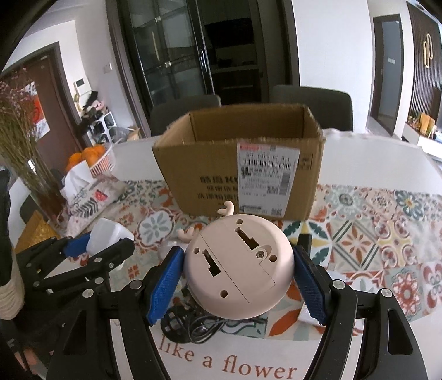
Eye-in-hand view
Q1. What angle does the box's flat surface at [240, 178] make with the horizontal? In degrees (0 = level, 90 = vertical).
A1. 88°

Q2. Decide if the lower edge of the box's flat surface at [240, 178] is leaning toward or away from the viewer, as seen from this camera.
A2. away

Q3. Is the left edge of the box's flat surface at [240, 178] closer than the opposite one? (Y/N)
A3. N

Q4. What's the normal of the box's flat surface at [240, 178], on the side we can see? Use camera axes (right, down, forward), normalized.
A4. (-0.25, 0.69, -0.68)

